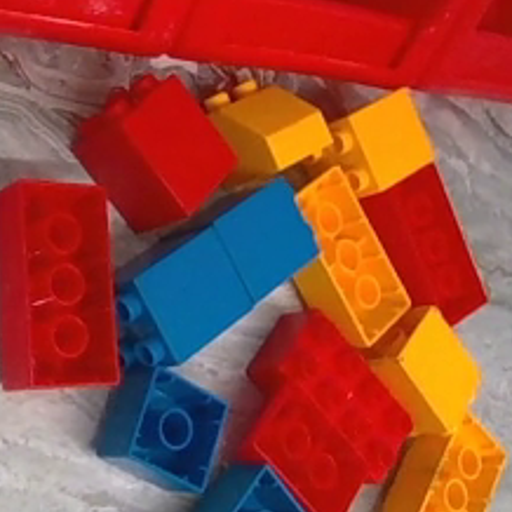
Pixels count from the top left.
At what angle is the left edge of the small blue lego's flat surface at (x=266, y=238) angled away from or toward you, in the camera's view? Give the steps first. Normal (right, down, forward): x=0.67, y=-0.16, z=-0.73
Result: 43° toward
